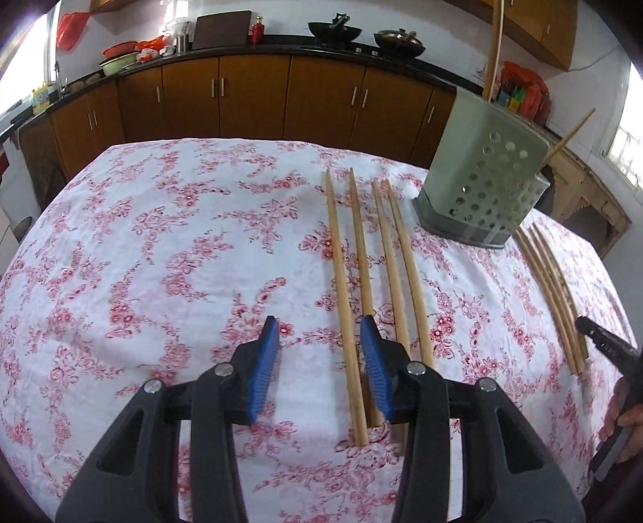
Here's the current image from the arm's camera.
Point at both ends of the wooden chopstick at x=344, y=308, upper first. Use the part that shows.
x=325, y=169 and x=360, y=446
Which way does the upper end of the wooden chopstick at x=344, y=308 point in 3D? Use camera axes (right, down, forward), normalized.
[-0.06, -0.77, 0.64]
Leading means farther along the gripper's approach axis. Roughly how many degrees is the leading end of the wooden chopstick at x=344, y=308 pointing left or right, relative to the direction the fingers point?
Left by 4 degrees.
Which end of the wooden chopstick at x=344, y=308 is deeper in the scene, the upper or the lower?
Upper.
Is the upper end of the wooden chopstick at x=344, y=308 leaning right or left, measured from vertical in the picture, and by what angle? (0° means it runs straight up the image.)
Left by 7 degrees.
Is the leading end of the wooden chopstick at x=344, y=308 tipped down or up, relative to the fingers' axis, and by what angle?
Up by 35 degrees.
